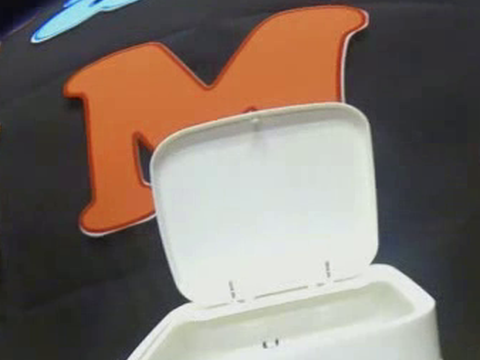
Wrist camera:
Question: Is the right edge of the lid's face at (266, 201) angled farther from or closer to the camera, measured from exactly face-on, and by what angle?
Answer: 1 degree closer to the camera.

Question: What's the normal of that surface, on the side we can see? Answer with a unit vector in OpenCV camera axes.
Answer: [-0.08, -0.04, -1.00]

